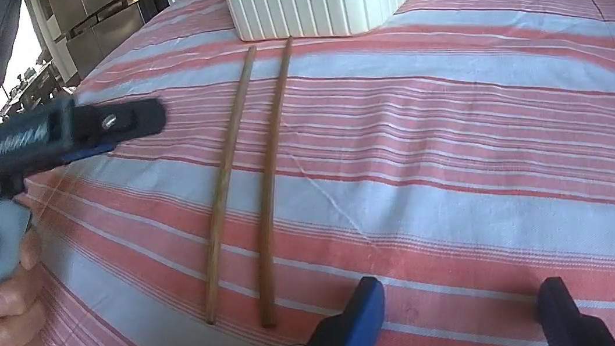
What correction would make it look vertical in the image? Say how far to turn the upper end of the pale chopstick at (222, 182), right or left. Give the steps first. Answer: Ends: upper (255, 45); lower (212, 323)
Result: Turn it left by 9°.
